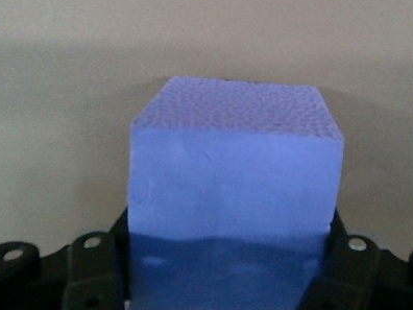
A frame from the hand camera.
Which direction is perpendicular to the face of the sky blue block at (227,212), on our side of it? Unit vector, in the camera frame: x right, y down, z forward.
[-0.10, 0.39, -0.92]

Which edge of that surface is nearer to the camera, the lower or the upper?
Upper.

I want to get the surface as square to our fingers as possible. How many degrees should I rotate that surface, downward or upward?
Turn it 5 degrees up.

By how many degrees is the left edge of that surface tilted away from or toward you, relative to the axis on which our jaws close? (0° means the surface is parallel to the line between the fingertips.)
2 degrees toward.

